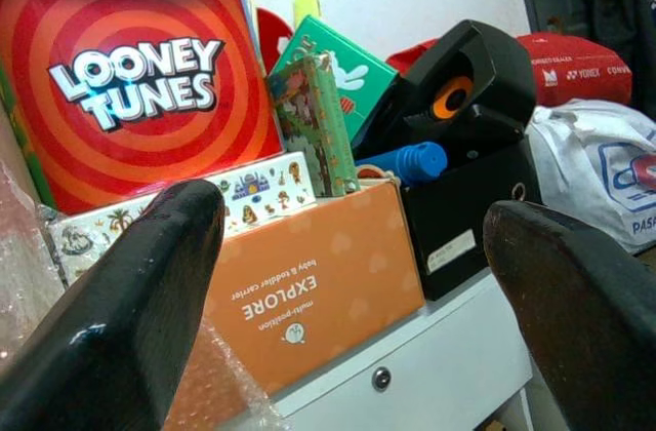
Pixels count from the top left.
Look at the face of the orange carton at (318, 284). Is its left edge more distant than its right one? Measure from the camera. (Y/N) N
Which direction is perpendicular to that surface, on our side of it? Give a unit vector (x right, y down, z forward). x=0.47, y=0.05, z=-0.88
